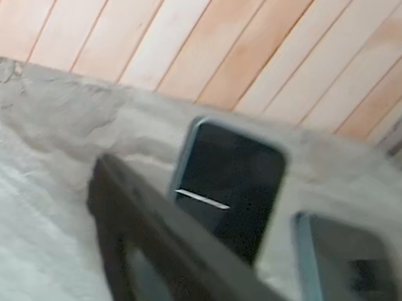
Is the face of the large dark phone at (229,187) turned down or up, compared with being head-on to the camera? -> Down
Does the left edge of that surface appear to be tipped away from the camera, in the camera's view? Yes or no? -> No
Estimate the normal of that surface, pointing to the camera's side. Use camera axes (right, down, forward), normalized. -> (0.49, 0.31, -0.81)
